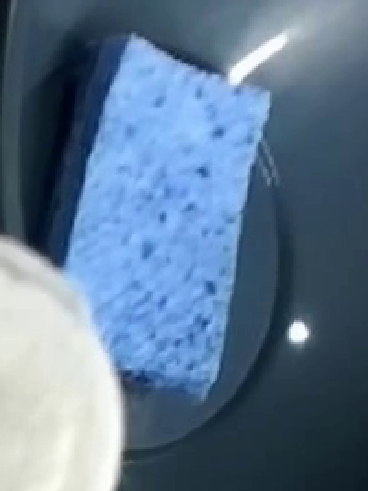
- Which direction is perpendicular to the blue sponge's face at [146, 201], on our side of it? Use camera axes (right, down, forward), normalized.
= (0.64, -0.14, -0.75)
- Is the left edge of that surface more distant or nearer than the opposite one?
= Nearer
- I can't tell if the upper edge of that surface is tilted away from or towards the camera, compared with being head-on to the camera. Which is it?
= Away from the camera
